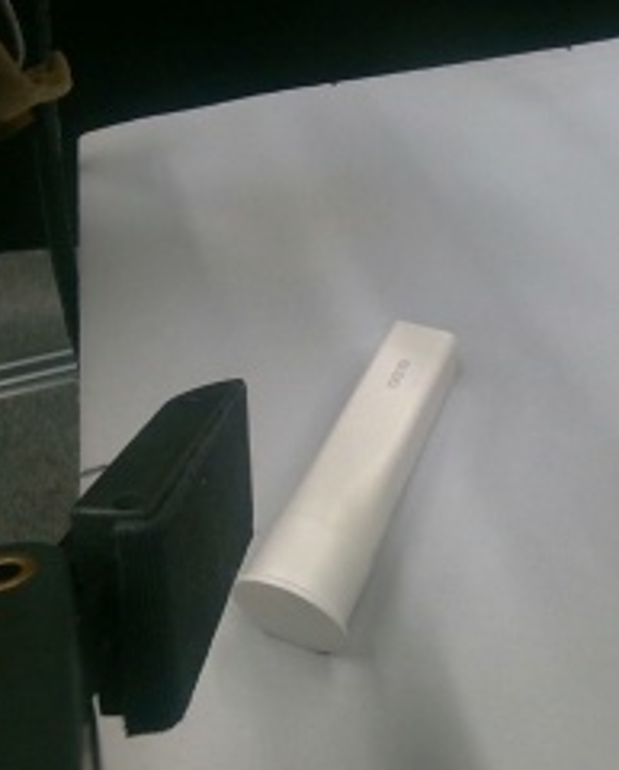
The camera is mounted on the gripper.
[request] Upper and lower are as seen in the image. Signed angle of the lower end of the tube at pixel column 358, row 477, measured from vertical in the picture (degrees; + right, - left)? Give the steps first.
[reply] Ends: lower column 277, row 637; upper column 433, row 326
Result: -27
